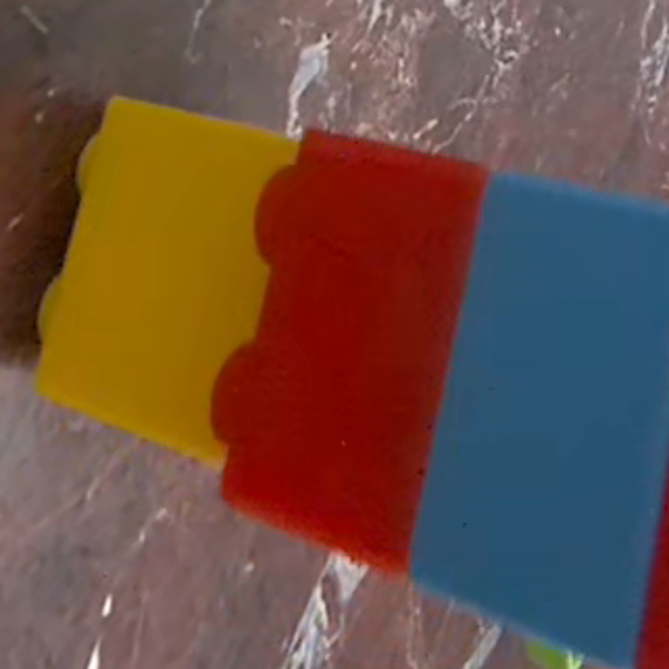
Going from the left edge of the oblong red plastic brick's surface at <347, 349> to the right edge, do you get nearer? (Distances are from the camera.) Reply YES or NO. YES
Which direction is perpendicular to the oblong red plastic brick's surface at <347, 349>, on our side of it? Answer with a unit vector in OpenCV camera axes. [-0.57, -0.12, -0.81]
